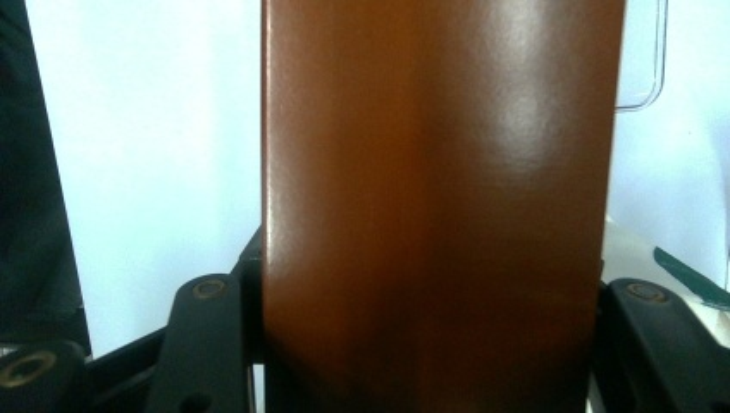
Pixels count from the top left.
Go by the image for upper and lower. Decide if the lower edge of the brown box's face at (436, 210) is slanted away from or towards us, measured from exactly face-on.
away from us

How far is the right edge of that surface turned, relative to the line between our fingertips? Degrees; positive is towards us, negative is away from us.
2

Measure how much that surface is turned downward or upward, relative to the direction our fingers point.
10 degrees upward

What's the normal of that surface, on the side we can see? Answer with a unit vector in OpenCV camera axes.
x=-0.03, y=0.15, z=-0.99

